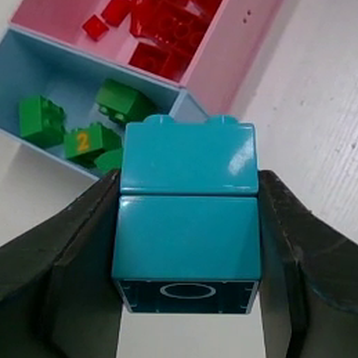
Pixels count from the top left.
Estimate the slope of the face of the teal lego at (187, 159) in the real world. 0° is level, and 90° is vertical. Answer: 21°
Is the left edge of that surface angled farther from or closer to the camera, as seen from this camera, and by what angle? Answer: Farther from the camera by 3°
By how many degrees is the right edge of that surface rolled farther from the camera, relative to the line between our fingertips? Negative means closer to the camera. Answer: 0
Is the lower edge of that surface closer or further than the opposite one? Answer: Closer
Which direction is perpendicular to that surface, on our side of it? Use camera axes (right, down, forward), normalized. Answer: (-0.06, -0.42, -0.90)
